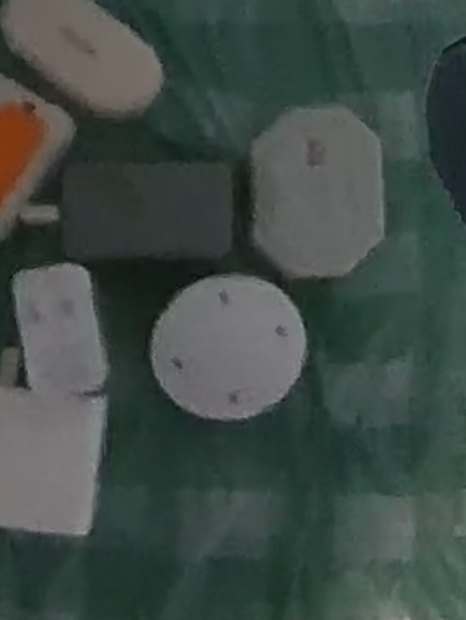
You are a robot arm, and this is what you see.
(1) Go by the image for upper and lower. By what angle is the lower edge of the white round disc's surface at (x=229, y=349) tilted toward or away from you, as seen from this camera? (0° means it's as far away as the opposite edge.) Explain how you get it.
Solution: Normal (right, down, forward): x=0.05, y=0.04, z=-1.00
Result: away from me by 4°
